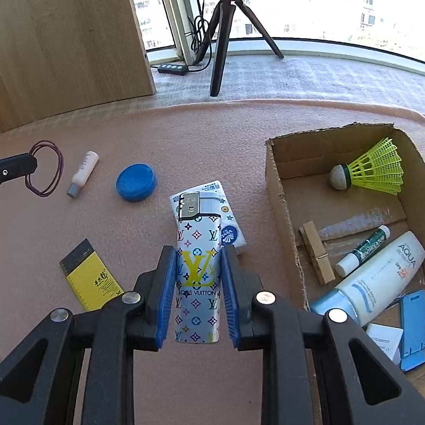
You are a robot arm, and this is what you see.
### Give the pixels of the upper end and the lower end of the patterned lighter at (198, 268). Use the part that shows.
(198, 192) and (198, 343)

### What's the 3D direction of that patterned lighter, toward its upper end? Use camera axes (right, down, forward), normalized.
(-0.01, -0.96, 0.28)

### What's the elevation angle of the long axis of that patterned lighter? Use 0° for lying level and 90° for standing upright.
12°

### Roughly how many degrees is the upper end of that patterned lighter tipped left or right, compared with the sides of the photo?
0°

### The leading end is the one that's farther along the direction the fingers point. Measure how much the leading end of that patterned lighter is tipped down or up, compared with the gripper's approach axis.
54° up

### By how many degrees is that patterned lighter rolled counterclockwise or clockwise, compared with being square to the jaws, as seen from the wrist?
0°

